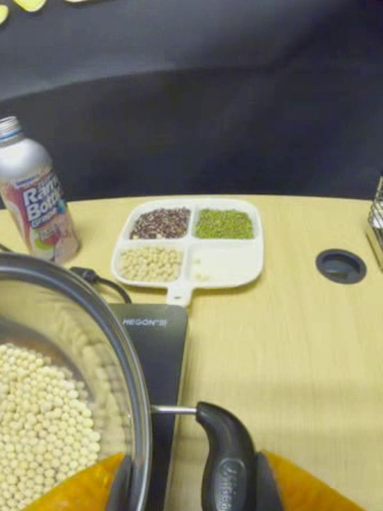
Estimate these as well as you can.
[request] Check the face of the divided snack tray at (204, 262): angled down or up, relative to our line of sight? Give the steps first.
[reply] Normal (right, down, forward): x=-0.12, y=-0.76, z=-0.64
Result: up
